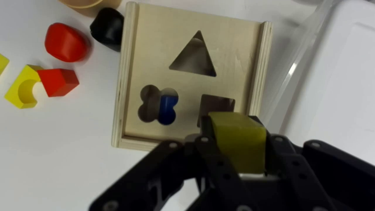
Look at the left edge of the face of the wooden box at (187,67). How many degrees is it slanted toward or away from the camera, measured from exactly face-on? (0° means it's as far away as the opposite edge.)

toward by 4 degrees

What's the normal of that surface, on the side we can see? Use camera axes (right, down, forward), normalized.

[0.07, 0.13, -0.99]

